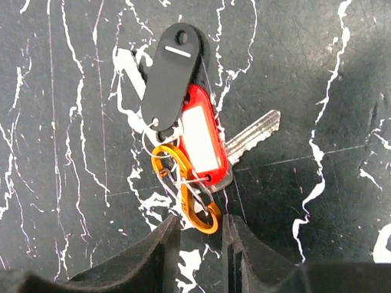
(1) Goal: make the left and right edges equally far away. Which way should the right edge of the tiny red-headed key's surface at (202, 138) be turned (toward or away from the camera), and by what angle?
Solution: turn it away from the camera by 20 deg
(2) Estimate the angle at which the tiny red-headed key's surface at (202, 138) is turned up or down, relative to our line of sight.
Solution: down by 8 deg
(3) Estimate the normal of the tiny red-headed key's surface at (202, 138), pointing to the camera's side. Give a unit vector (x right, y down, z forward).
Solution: (-0.37, 0.15, -0.92)
